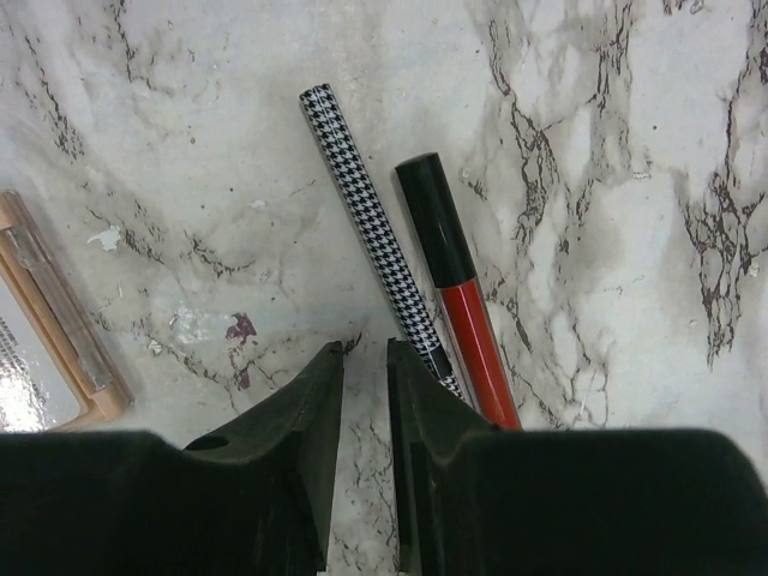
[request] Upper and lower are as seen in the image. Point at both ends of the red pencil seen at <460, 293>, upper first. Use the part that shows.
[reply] <416, 157> and <505, 433>
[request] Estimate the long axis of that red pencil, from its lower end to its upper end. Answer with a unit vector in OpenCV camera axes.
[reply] [-0.34, -0.91, -0.24]
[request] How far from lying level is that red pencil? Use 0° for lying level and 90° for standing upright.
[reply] 1 degree
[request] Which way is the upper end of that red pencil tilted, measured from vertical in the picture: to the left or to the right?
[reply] to the left
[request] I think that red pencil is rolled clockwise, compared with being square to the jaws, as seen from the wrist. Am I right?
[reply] no
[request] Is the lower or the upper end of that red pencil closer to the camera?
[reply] the upper end
